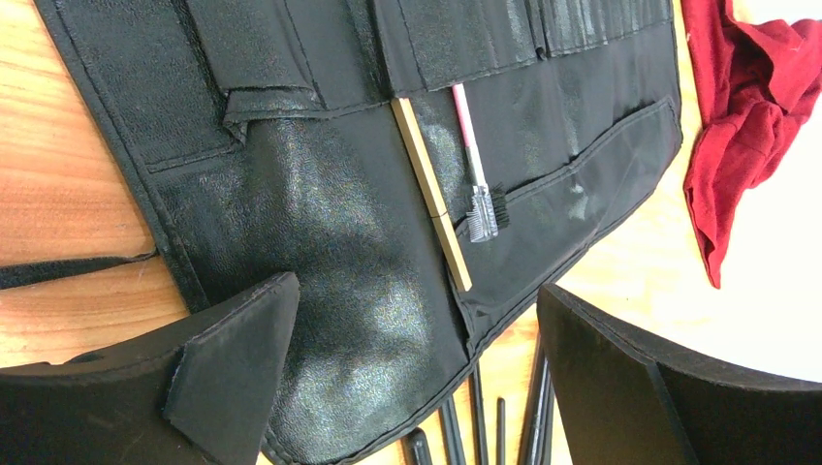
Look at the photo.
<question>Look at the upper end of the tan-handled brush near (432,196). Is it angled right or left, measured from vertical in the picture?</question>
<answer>left</answer>
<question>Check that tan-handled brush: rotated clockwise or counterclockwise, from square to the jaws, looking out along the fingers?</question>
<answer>counterclockwise</answer>
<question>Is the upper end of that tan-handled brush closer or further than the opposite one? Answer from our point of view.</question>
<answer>closer</answer>
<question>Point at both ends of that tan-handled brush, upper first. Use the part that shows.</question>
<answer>(397,98) and (466,291)</answer>
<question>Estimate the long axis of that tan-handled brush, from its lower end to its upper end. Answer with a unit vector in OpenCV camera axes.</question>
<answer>(-0.35, -0.91, -0.24)</answer>
